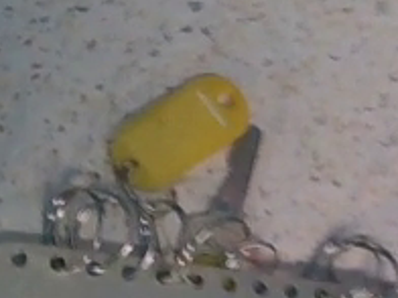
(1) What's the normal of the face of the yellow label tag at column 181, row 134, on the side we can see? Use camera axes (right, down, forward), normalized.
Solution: x=0.38, y=-0.33, z=-0.87
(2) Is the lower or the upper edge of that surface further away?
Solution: The upper edge
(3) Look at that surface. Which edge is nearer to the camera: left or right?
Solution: The left edge
